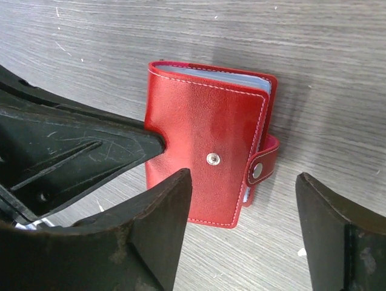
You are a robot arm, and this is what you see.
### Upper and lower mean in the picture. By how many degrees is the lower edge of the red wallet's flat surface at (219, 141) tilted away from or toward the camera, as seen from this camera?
25° away from the camera.

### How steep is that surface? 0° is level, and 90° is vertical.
31°.

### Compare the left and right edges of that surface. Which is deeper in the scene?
The left edge.

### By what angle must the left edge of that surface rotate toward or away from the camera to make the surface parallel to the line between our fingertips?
Turn it 2° toward the camera.

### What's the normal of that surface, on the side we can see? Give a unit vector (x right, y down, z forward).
x=-0.22, y=0.43, z=-0.87

